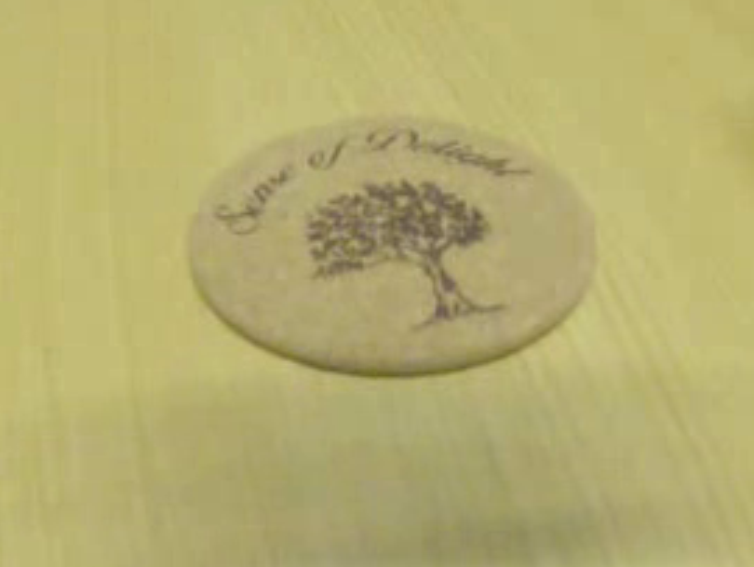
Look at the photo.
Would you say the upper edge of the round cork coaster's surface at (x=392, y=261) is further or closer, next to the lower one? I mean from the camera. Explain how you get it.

Normal (right, down, forward): (0.00, -0.67, -0.74)
Result: Further

